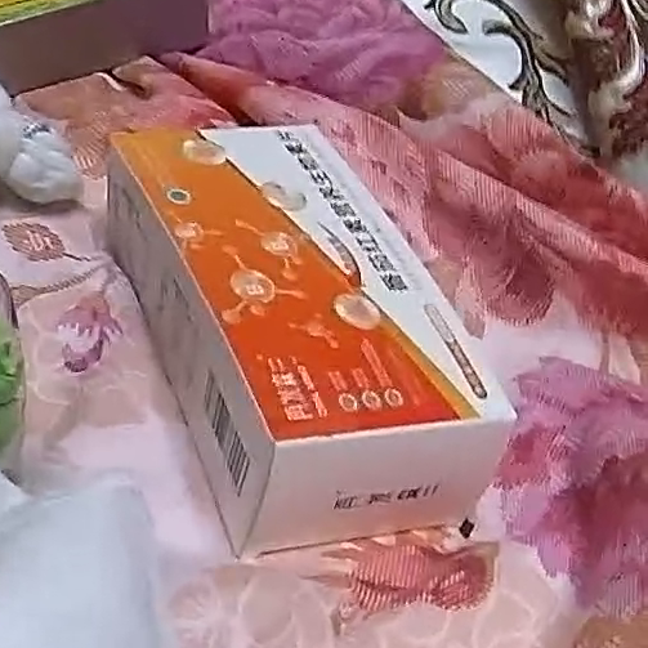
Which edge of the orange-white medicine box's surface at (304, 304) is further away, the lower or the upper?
Upper.
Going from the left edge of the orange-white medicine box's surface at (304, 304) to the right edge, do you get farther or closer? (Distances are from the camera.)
Farther.
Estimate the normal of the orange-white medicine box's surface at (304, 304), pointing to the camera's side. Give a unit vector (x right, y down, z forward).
(0.24, -0.74, -0.63)
